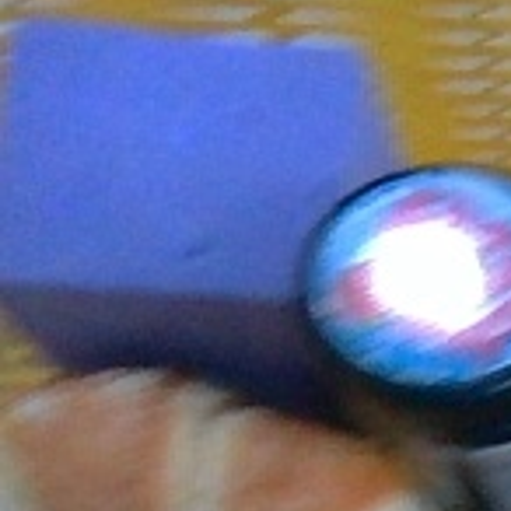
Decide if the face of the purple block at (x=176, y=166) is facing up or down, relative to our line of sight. Up.
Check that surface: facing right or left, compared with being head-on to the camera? Left.
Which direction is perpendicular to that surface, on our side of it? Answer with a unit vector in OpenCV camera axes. x=-0.29, y=-0.54, z=-0.79
